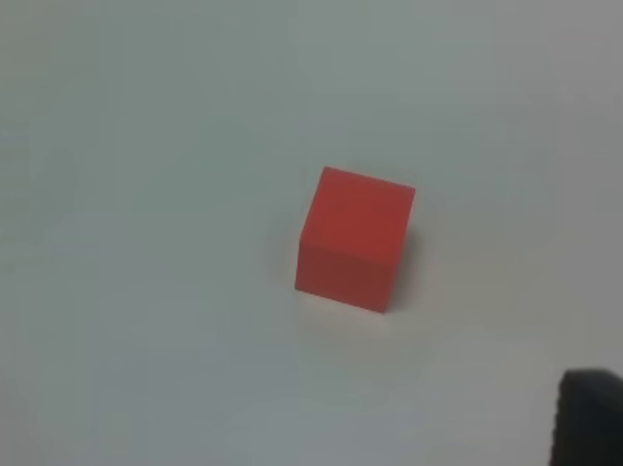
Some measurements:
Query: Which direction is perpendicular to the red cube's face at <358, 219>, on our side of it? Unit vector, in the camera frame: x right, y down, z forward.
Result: (0.05, -0.55, -0.83)
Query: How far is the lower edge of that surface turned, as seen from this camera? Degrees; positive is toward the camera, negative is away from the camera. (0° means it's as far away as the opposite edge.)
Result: 34
